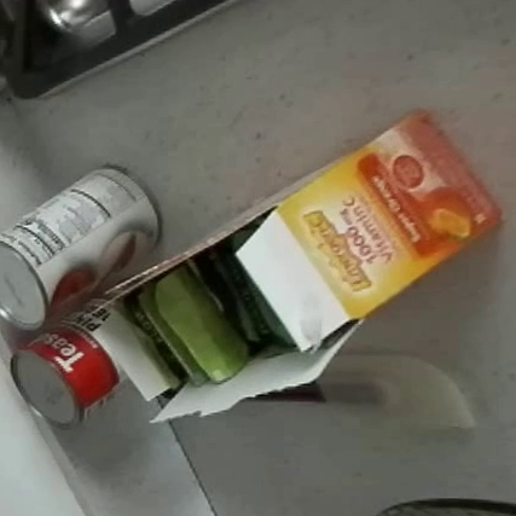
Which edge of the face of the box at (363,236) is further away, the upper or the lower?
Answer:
upper
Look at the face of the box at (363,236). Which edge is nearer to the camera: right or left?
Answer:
left
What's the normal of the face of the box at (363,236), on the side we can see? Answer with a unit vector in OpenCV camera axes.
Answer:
(0.57, -0.28, -0.77)
